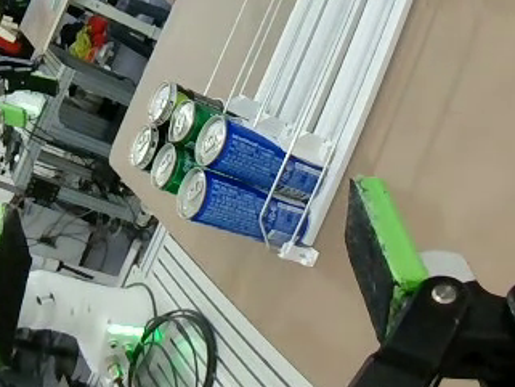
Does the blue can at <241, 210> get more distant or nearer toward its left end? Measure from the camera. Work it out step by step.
Ends: left <178, 188>; right <304, 230>
Axis, right to left (right, down, forward): x=-0.82, y=-0.29, z=-0.50
Result: Nearer.
